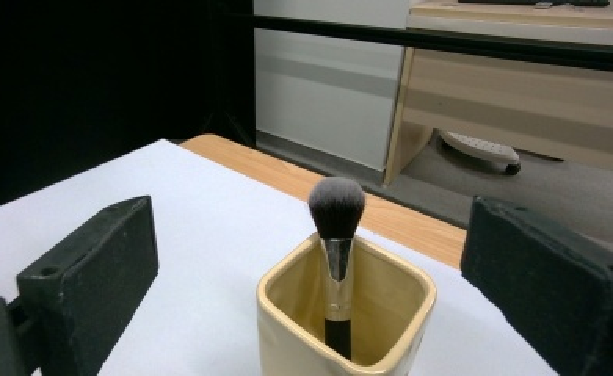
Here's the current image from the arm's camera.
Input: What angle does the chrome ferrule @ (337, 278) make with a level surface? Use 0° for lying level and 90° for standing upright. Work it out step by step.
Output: Ends: upper (337, 238); lower (337, 320)
Axis, lower to upper (right, down, forward): x=-0.01, y=-1.00, z=-0.06
Up: x=0.04, y=-0.84, z=-0.54
Result: 61 degrees
